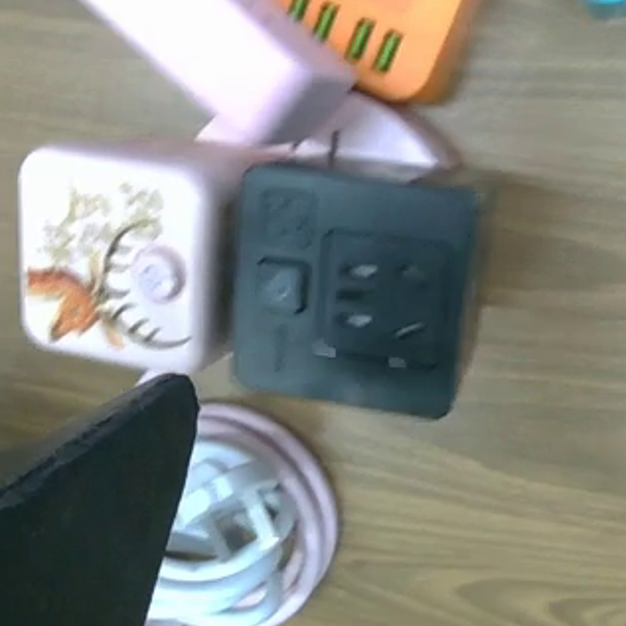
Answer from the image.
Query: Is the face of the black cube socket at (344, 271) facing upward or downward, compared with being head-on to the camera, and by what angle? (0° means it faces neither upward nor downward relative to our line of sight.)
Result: 11 degrees downward
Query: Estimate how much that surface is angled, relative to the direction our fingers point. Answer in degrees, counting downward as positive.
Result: -39
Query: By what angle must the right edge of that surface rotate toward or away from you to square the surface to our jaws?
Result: turn it 8 degrees away from me
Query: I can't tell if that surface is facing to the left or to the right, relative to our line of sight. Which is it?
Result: to the left
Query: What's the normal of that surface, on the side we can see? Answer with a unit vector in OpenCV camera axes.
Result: x=-0.30, y=0.23, z=-0.93
